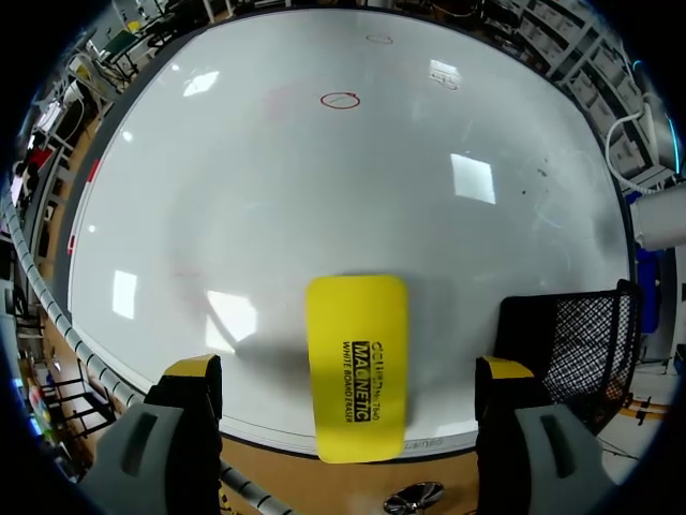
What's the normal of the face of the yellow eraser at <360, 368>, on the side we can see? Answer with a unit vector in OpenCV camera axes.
x=0.00, y=-0.17, z=-0.99
